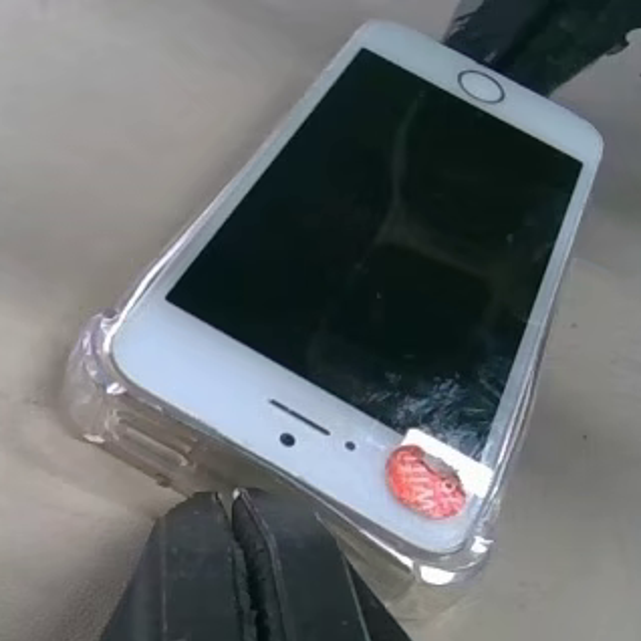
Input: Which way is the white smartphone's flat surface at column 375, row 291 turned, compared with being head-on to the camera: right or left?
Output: right
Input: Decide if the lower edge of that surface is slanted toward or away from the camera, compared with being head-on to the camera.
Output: toward the camera
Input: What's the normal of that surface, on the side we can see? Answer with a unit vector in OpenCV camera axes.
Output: x=0.36, y=-0.64, z=-0.68
